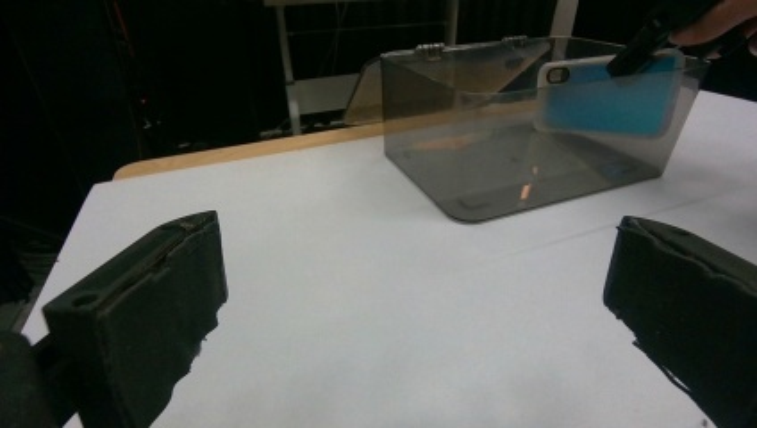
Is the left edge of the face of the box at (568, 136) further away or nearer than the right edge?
nearer
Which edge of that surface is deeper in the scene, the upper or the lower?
the lower edge
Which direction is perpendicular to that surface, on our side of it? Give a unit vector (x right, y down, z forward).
x=0.35, y=0.51, z=-0.79
